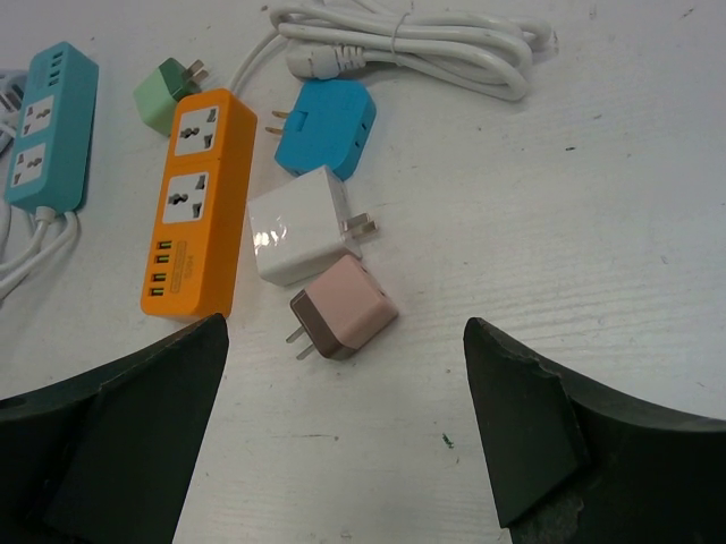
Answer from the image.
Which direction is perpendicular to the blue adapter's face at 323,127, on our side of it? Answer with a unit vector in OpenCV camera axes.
x=-0.39, y=-0.25, z=-0.89
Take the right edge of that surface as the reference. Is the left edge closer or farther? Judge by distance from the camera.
Farther
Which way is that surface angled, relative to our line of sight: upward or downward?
Up
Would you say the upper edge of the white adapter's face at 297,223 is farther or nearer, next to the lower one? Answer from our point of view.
Farther
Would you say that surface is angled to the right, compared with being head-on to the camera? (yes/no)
No
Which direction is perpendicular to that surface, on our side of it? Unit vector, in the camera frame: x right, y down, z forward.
x=-0.34, y=-0.25, z=-0.90
